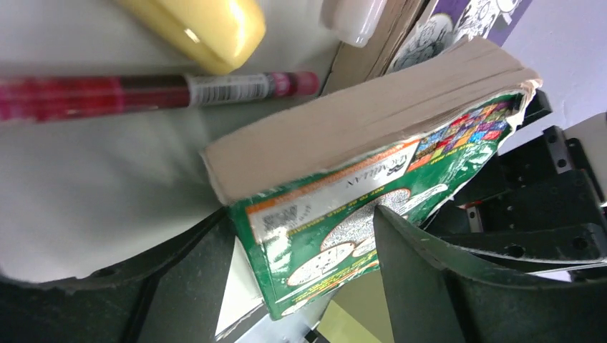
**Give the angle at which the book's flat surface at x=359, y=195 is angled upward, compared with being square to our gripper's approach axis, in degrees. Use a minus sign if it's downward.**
-3

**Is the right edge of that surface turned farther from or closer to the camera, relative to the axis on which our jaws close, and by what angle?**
Farther from the camera by 24°

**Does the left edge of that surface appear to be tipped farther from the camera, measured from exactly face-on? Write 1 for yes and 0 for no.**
0

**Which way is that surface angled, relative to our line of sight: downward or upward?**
Downward

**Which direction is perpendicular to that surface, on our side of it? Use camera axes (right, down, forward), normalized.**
x=0.41, y=0.73, z=-0.55

